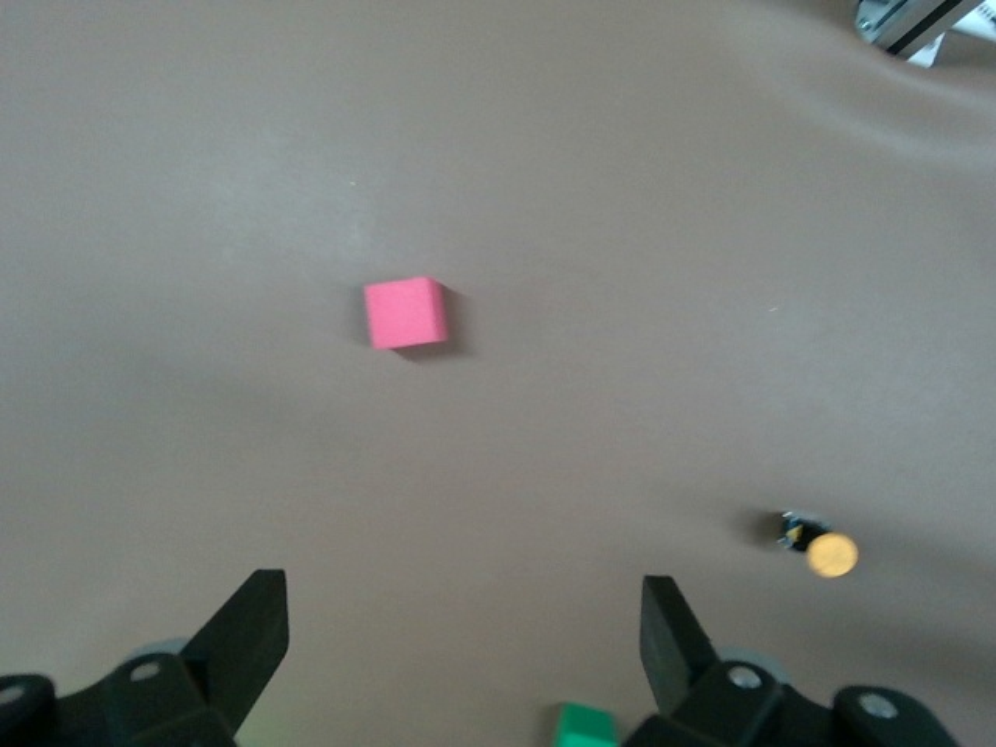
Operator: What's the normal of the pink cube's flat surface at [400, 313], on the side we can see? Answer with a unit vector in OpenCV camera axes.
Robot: x=-0.07, y=0.04, z=-1.00
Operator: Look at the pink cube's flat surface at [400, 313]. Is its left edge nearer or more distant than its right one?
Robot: more distant
